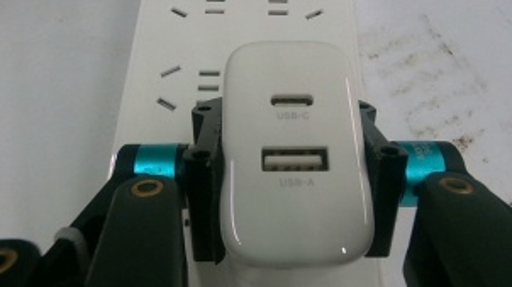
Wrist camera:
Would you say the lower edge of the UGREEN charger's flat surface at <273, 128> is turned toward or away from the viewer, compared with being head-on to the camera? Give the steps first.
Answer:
Normal (right, down, forward): (-0.02, -0.43, -0.90)
Result: Toward
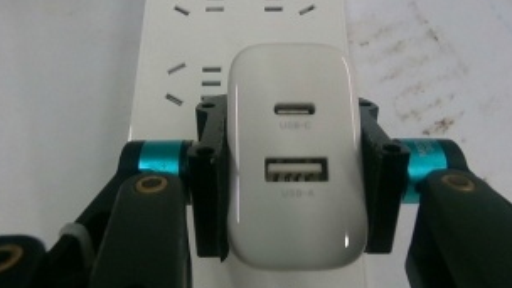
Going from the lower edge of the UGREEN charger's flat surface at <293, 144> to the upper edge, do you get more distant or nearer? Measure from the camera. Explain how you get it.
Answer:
Normal (right, down, forward): (-0.03, -0.28, -0.96)
Result: More distant
